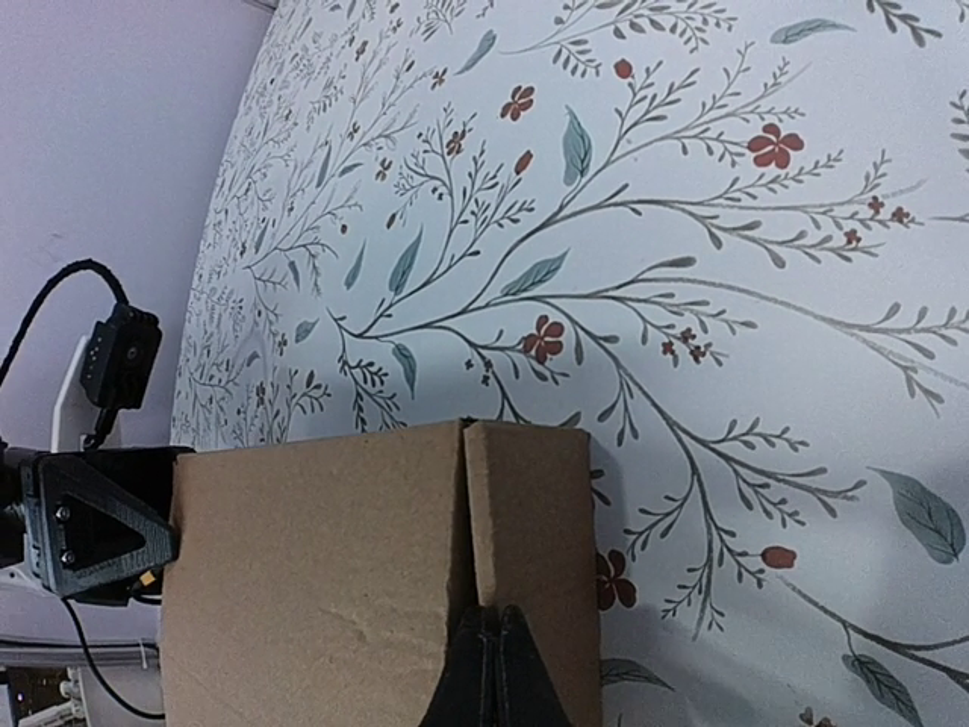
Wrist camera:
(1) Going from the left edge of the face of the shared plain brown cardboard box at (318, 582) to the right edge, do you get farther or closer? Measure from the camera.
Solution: closer
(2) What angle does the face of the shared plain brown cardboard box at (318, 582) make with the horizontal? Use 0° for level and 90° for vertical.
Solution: 12 degrees
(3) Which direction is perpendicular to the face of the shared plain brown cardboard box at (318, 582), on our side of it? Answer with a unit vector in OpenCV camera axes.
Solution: (-0.60, -0.29, -0.74)
